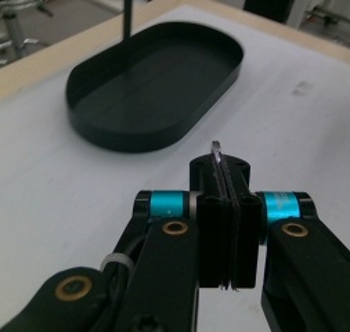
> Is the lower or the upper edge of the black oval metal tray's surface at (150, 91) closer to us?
Lower
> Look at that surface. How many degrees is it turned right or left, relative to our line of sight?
8 degrees right
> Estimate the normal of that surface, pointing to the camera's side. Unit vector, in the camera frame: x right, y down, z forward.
x=0.13, y=-0.65, z=-0.75
